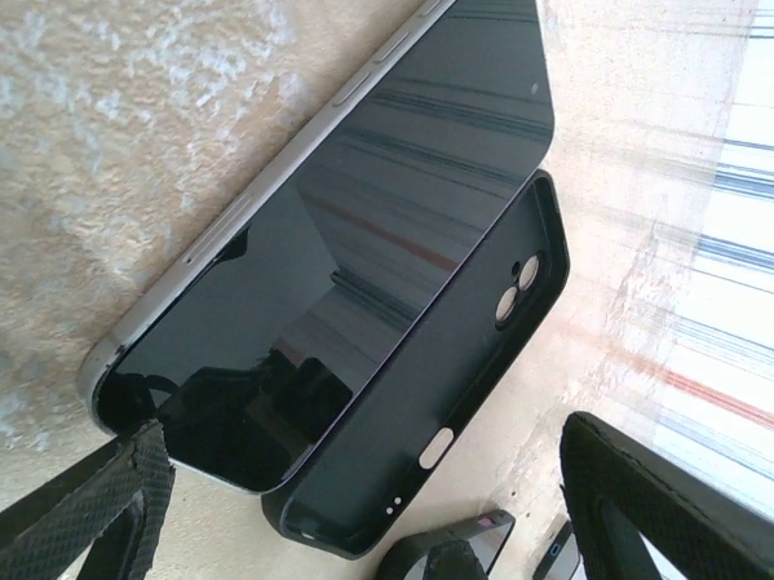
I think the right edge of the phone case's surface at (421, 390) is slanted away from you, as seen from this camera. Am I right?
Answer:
Yes
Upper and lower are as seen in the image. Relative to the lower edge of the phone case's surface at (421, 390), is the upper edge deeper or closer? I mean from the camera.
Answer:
Closer
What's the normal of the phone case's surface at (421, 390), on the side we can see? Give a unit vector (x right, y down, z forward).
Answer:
x=0.72, y=0.39, z=-0.57
